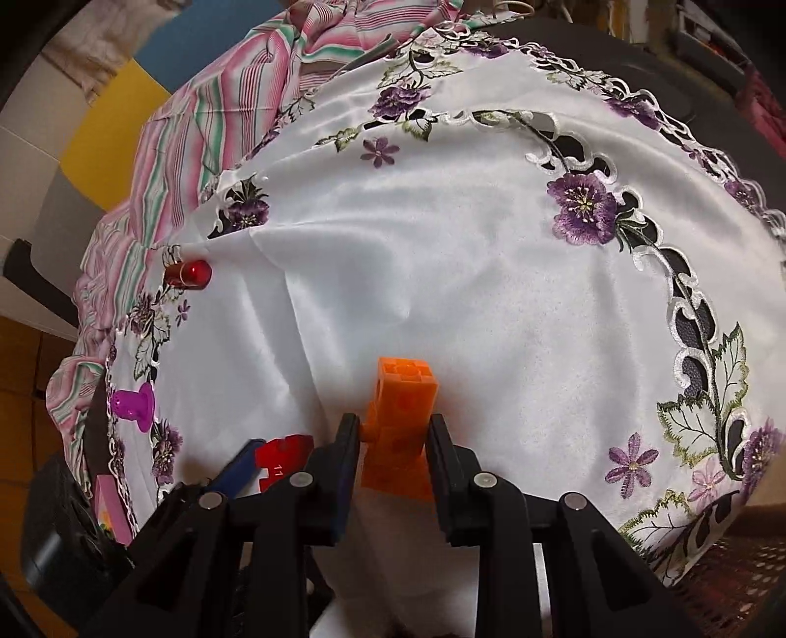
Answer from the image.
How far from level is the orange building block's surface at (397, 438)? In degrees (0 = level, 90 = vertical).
35 degrees
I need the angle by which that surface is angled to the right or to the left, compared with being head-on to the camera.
0 degrees
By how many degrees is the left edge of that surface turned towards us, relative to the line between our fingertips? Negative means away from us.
-1
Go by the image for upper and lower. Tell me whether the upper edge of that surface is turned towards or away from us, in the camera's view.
towards
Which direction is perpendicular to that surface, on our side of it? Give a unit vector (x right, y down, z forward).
[-0.02, 0.17, -0.99]
